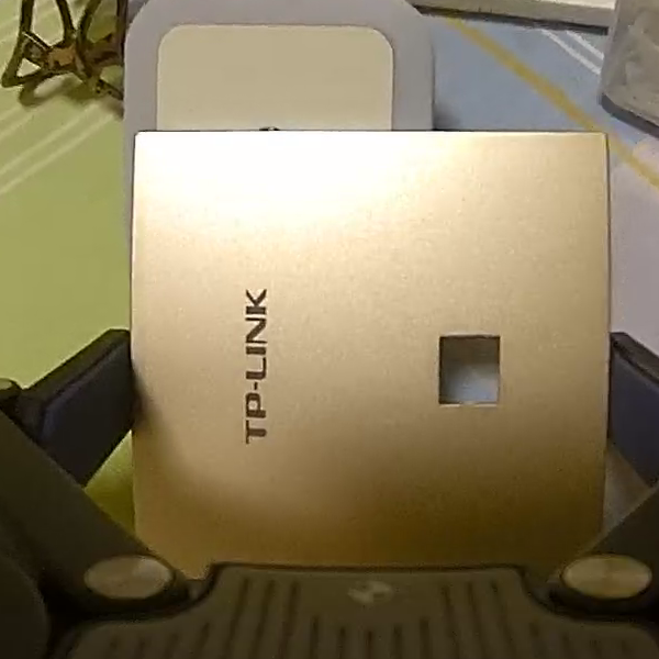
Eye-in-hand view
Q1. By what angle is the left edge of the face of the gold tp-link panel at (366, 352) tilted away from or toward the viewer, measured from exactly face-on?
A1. away by 3 degrees

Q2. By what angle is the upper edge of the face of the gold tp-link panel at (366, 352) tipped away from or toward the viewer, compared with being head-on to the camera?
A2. toward by 4 degrees

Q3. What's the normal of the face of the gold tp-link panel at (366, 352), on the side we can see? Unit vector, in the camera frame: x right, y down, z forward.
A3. (-0.10, 0.04, -0.99)

